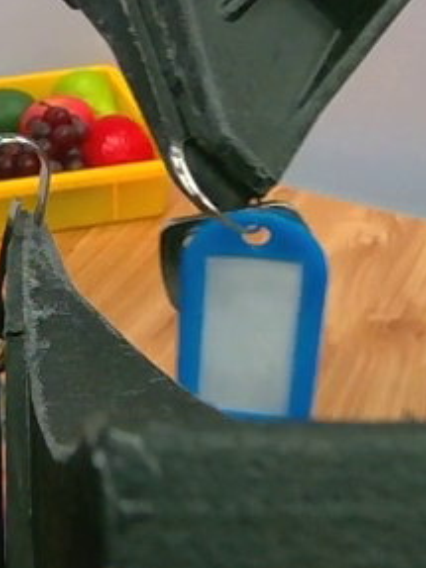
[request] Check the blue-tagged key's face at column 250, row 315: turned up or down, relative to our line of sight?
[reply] down
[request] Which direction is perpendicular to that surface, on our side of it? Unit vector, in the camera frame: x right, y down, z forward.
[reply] x=-0.02, y=0.38, z=-0.92
